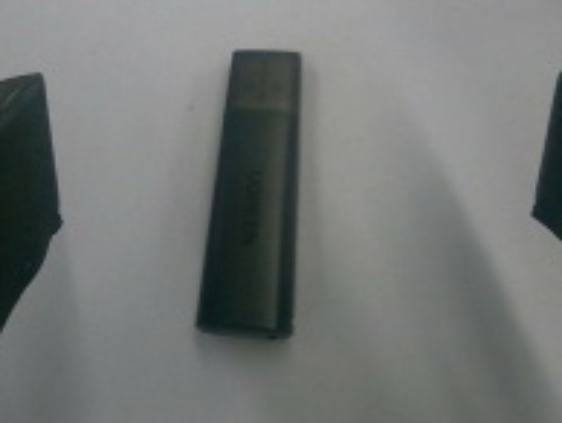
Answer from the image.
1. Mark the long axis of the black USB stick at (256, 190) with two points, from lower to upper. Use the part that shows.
(240, 335) and (270, 50)
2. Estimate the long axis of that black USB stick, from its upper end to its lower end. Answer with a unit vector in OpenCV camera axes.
[-0.09, 0.95, -0.30]
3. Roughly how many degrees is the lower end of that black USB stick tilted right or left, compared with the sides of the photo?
left by 6 degrees
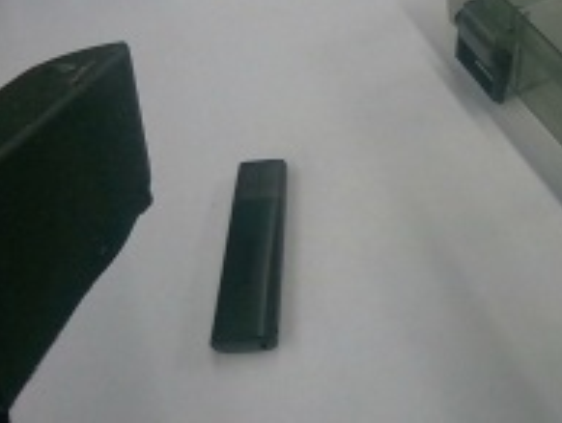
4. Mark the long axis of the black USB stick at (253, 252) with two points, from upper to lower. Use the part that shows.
(263, 159) and (243, 352)
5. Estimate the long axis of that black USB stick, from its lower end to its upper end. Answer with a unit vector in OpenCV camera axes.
[0.05, -0.86, 0.51]
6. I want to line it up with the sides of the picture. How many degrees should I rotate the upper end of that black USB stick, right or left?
turn it left by 6 degrees
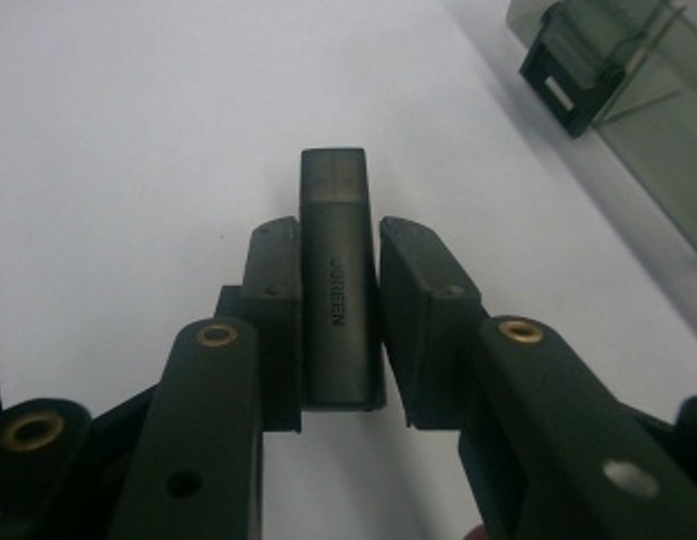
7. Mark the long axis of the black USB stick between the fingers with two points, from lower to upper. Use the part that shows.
(343, 409) and (332, 148)
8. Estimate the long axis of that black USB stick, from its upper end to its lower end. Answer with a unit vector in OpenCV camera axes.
[0.05, 0.90, -0.42]
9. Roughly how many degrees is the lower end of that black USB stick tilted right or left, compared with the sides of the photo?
right by 2 degrees
